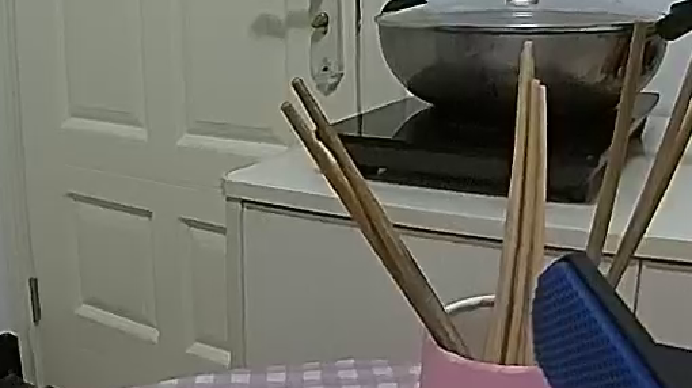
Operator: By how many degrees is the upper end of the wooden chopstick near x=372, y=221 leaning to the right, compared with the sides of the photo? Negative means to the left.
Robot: -33
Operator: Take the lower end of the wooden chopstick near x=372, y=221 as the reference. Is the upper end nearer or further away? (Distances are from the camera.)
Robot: Nearer
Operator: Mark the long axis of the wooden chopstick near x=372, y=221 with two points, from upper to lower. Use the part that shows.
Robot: x=285, y=86 and x=458, y=355
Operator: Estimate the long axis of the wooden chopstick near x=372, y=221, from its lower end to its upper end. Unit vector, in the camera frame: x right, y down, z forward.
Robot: (-0.52, -0.79, -0.32)
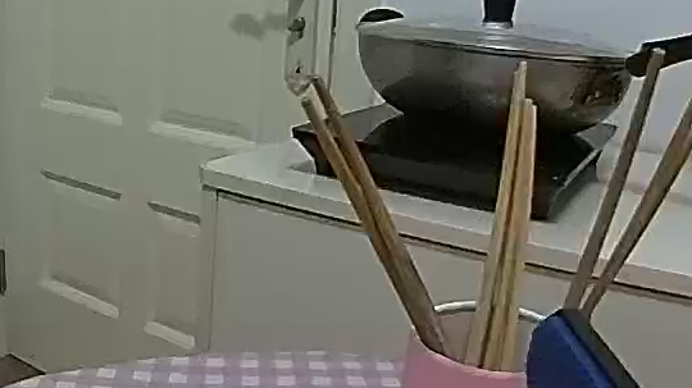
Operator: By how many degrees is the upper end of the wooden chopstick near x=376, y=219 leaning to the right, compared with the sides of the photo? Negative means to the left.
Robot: -26
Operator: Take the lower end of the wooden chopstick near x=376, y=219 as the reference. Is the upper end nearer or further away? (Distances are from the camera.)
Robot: Nearer
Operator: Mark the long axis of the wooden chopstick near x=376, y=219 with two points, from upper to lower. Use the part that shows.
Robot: x=308, y=83 and x=441, y=355
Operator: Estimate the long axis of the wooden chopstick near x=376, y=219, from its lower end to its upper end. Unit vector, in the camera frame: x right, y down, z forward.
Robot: (-0.42, -0.82, -0.38)
